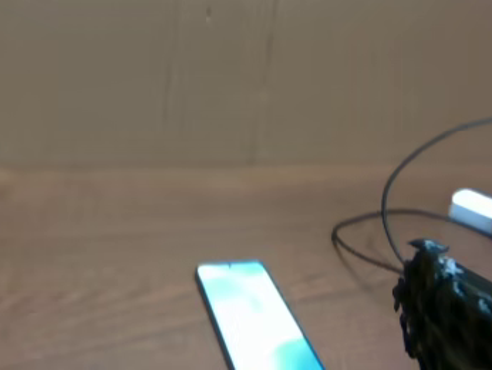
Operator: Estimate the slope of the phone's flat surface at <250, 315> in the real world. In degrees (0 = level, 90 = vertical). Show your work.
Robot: Normal (right, down, forward): [0.15, -0.86, -0.49]
Up: [0.16, -0.86, -0.48]
Result: 1 degree
